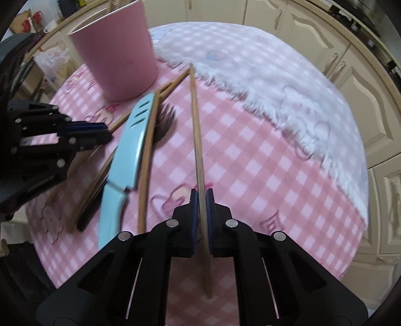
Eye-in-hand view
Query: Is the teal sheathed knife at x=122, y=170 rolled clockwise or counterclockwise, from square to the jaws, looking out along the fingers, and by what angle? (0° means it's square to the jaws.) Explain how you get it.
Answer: Ends: upper x=150, y=92; lower x=107, y=251
Axis, lower to upper (right, down, forward): (0.20, -0.95, 0.24)
Fingers: (0.01, -0.31, 0.95)
Result: CW by 13 degrees
